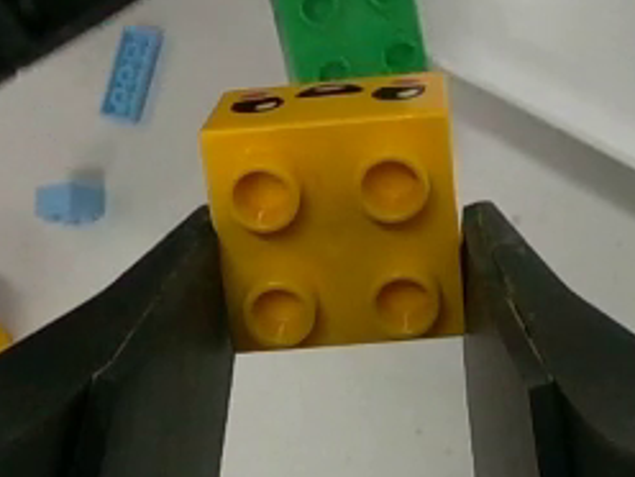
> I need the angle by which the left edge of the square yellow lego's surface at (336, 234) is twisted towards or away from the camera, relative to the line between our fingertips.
Away by 3 degrees
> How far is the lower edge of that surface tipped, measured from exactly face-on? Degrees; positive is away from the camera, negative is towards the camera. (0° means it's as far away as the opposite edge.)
20
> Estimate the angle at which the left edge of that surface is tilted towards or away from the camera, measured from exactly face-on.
Away by 6 degrees
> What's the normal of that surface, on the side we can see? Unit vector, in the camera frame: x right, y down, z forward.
[-0.12, 0.35, -0.93]
